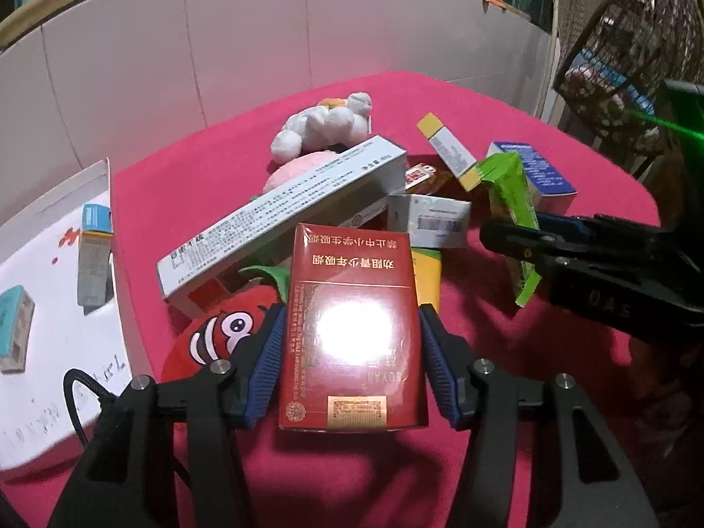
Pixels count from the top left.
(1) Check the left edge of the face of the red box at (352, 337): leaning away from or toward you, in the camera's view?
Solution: toward me
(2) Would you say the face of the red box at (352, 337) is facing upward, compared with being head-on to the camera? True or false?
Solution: true
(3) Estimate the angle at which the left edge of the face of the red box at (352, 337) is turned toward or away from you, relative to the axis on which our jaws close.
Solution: toward me by 7 degrees
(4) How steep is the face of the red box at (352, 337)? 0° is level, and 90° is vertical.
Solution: 12 degrees
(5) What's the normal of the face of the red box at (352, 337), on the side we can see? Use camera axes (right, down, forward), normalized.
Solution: x=0.14, y=-0.47, z=-0.87
